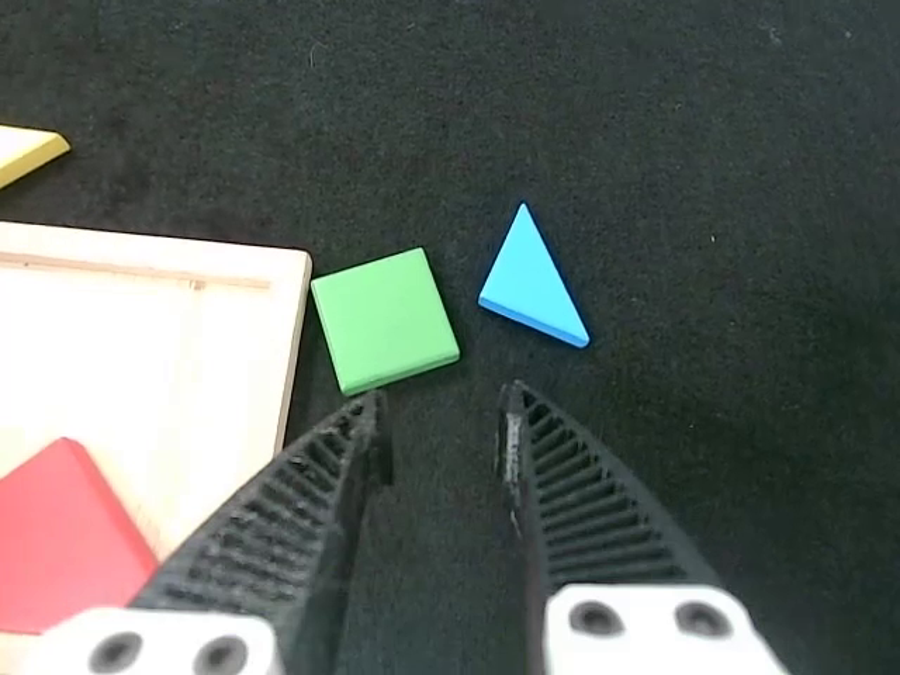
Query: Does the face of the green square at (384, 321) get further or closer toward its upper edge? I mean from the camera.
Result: Further.
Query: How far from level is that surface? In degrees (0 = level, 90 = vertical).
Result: 1 deg.
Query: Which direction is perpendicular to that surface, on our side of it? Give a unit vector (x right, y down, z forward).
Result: (0.00, -0.30, -0.95)
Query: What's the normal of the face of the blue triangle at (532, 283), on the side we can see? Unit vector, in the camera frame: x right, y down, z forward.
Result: (0.01, -0.27, -0.96)
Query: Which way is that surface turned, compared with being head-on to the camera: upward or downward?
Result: Up.
